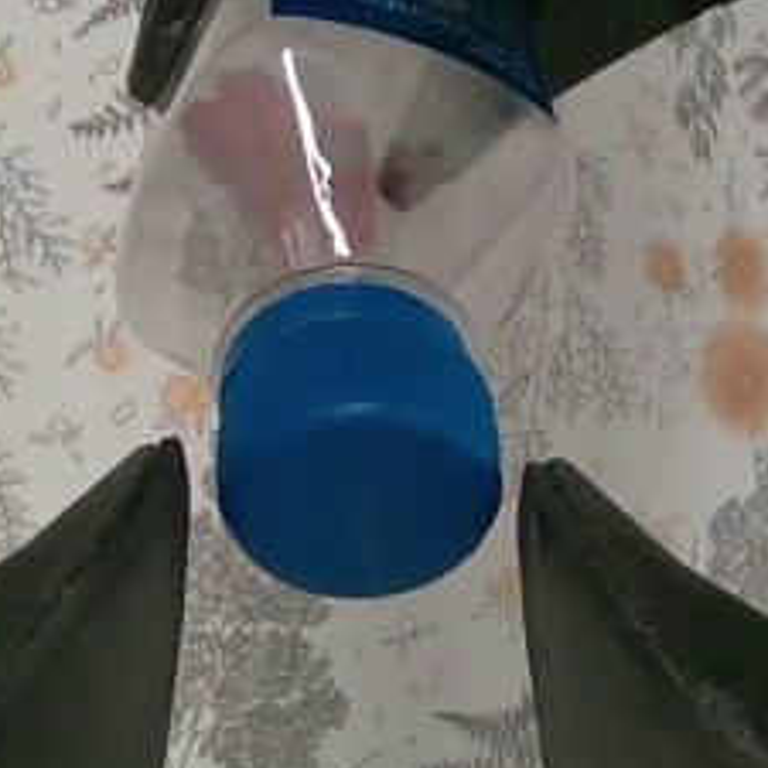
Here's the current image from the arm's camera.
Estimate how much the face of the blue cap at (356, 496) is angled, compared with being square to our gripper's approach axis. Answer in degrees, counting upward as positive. 19
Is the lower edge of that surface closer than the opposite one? no
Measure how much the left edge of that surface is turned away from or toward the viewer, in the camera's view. 7° toward the viewer
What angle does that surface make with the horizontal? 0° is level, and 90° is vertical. 42°
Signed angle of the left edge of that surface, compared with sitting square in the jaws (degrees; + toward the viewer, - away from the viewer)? 6
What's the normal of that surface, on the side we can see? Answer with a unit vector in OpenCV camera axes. (0.11, 0.56, -0.82)
